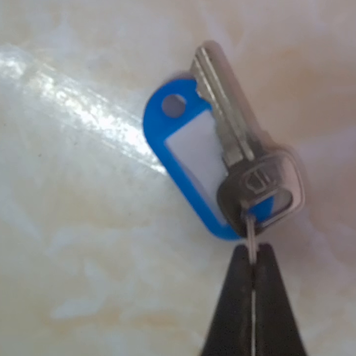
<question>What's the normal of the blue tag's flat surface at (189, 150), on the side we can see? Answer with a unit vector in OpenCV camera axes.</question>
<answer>x=-0.18, y=0.45, z=-0.88</answer>
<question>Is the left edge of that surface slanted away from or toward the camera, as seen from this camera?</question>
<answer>away</answer>
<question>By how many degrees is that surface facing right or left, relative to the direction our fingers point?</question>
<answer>0°</answer>
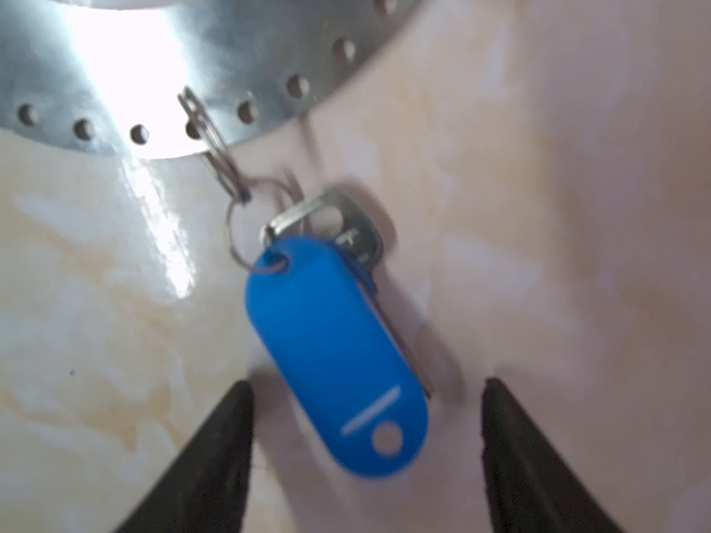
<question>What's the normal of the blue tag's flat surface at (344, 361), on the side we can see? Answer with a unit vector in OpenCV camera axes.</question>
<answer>x=0.00, y=0.28, z=-0.96</answer>
